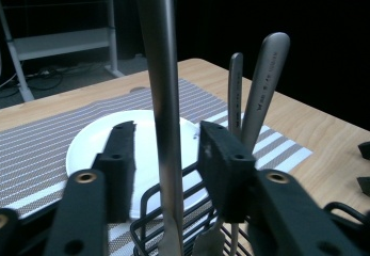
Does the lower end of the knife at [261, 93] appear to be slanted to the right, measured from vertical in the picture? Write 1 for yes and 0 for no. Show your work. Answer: Ends: lower [243, 148]; upper [280, 32]
Result: 0
